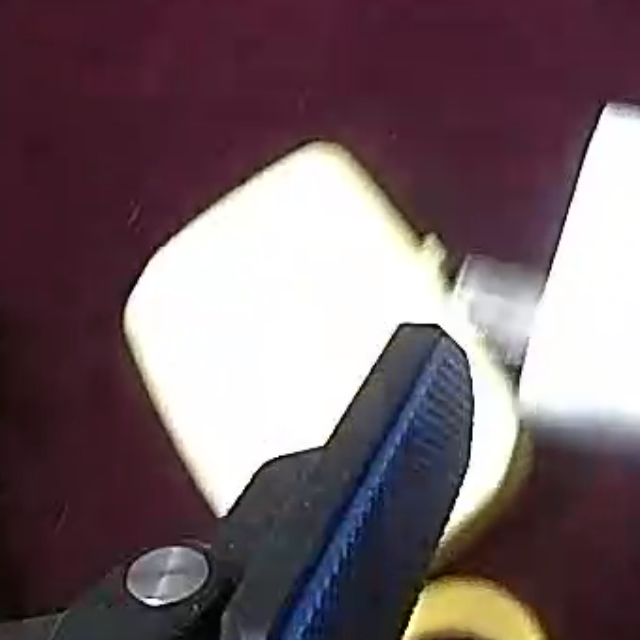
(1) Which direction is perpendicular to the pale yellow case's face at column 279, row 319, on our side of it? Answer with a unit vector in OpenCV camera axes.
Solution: (-0.31, -0.25, -0.92)
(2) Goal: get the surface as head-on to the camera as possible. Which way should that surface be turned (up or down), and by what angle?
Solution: turn it down by 16°
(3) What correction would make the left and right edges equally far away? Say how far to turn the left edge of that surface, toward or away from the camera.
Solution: turn it toward the camera by 21°
